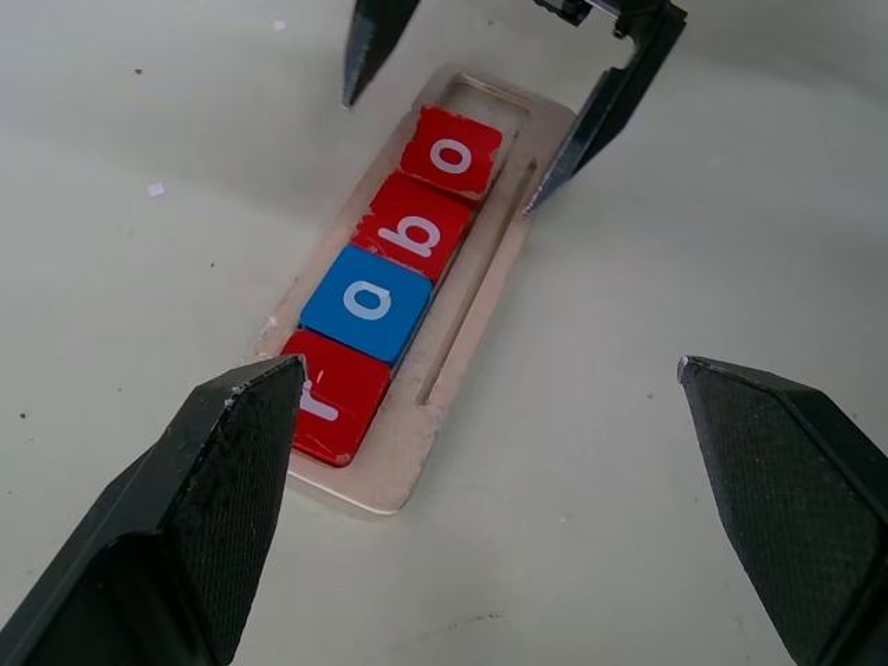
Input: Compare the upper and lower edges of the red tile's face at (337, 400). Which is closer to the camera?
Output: the lower edge
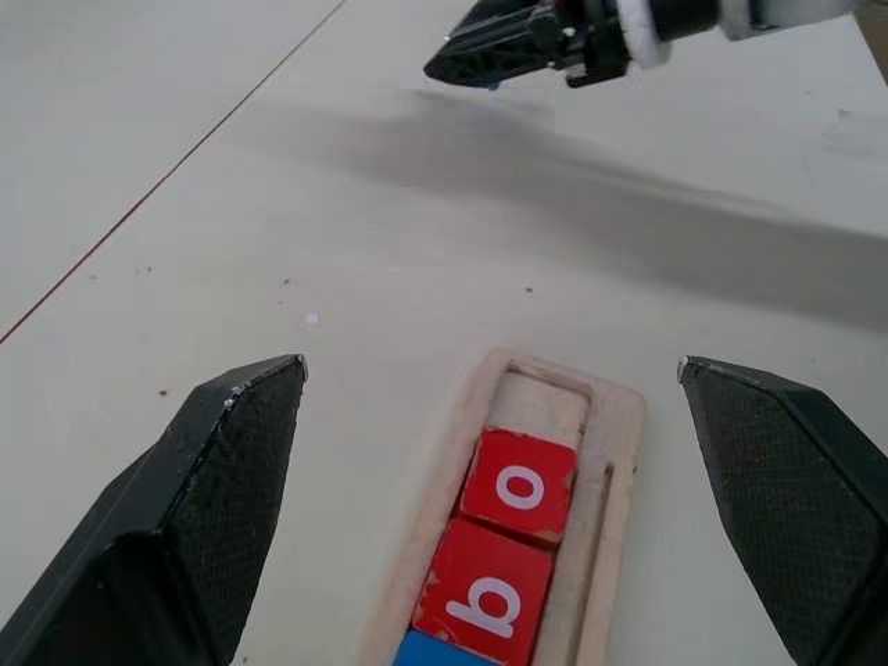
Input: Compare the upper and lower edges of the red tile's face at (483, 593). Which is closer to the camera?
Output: the lower edge
